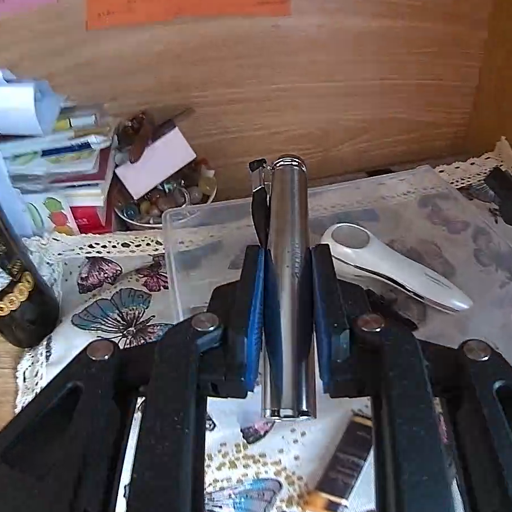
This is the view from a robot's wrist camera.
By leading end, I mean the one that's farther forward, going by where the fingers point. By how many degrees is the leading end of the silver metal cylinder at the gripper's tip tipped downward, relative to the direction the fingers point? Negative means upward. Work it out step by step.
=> Ends: upper x=289, y=155; lower x=287, y=419
Axis, lower to upper (right, down, forward): (0.06, -0.88, 0.47)
Fingers: (0.08, -0.50, 0.86)
Result: -32
